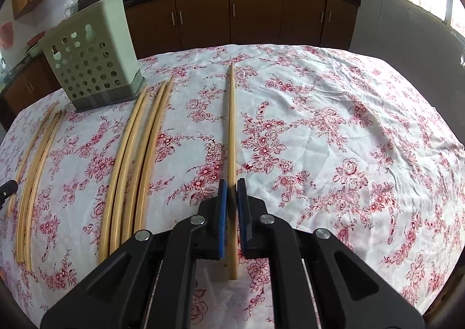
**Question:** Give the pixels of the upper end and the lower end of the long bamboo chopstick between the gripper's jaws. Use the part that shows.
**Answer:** (232, 62) and (232, 279)

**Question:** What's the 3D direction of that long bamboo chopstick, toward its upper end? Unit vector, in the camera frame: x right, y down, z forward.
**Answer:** [0.00, -0.85, 0.53]

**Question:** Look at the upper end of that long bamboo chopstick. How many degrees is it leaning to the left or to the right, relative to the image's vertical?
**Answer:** 0°.

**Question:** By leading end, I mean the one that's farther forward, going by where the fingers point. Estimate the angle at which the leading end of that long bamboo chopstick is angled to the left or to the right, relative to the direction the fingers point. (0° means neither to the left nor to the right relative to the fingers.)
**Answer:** 0°.

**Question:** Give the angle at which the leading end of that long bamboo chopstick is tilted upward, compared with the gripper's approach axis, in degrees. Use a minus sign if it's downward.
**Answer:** 35

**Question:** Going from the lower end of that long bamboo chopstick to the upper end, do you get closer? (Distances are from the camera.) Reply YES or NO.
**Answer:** NO

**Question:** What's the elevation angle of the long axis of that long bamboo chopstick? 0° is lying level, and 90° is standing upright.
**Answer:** 1°.

